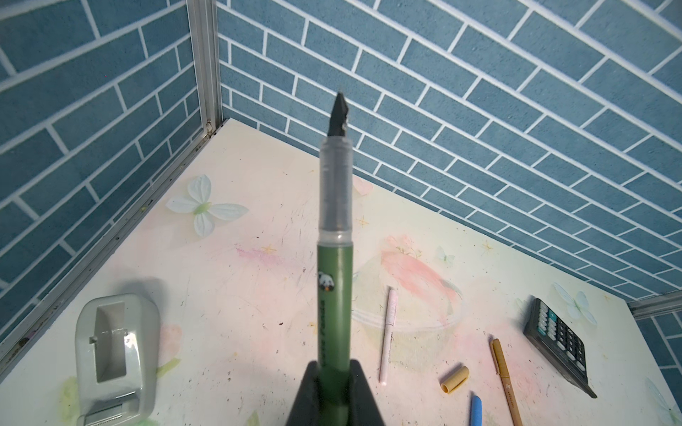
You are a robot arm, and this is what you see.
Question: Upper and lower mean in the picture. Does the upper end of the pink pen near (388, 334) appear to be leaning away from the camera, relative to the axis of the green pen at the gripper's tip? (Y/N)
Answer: Y

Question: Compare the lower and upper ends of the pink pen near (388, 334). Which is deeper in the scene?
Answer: Upper.

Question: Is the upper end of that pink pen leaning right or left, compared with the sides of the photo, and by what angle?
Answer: Right by 8 degrees.

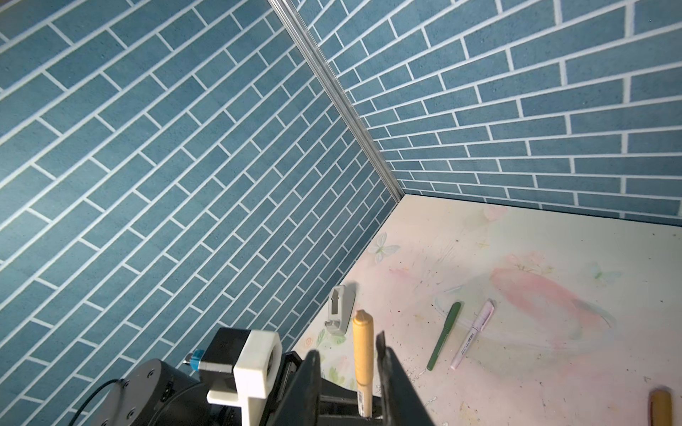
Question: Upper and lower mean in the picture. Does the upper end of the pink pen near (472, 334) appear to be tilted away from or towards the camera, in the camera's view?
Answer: Away.

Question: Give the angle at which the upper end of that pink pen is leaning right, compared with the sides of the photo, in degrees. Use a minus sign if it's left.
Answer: 32

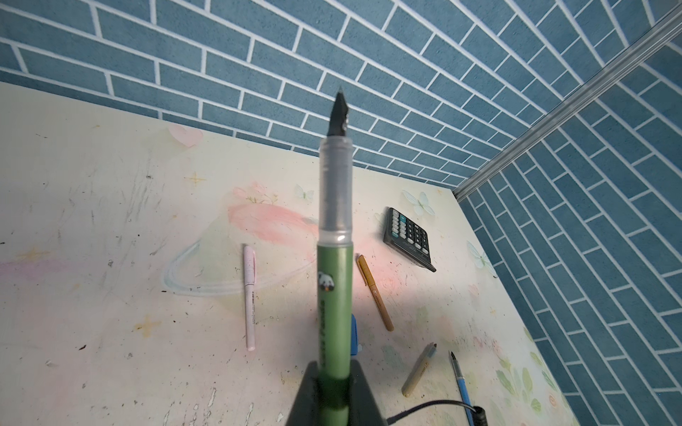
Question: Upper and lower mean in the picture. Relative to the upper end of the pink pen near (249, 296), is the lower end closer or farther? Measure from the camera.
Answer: Closer.

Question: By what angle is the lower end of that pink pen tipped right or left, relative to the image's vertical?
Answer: Right by 1 degree.

